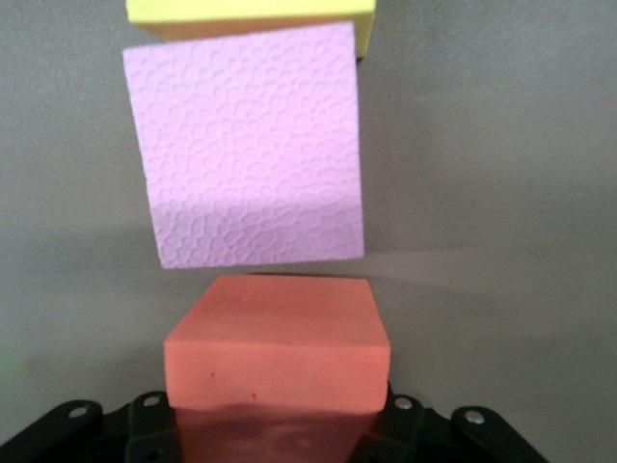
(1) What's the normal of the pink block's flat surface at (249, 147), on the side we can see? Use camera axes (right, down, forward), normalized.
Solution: x=-0.06, y=0.25, z=-0.97
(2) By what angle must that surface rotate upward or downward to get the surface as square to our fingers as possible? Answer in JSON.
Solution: {"turn": "up", "degrees": 10}
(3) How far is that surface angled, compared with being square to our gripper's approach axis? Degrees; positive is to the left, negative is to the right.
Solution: 3
